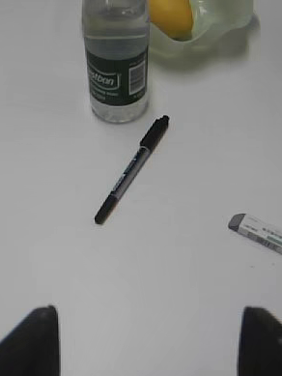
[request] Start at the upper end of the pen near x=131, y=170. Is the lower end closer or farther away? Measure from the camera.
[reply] closer
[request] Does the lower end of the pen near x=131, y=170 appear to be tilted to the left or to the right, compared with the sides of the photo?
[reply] left
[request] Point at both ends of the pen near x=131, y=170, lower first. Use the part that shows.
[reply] x=97, y=223 and x=166, y=116
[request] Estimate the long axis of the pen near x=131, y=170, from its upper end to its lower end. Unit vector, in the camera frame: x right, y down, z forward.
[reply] [-0.44, 0.71, -0.54]
